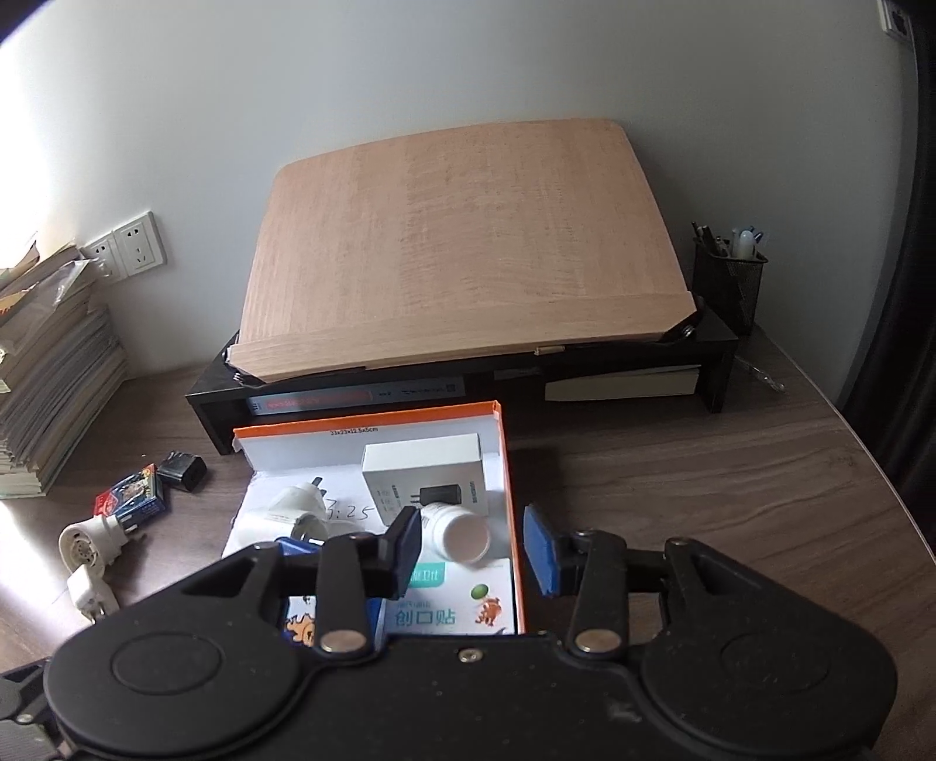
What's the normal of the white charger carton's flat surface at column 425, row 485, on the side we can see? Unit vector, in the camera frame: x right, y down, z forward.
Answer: (0.00, 0.50, -0.87)
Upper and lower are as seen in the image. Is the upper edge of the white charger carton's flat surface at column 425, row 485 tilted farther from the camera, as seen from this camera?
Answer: No.
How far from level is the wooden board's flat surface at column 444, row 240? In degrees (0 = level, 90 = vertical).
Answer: 35°.
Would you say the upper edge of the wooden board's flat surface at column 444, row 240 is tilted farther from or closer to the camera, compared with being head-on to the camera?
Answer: Farther.
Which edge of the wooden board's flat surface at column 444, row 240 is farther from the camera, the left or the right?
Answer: Left.
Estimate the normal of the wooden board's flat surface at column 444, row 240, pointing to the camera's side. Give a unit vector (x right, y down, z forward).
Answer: (-0.11, -0.34, -0.93)
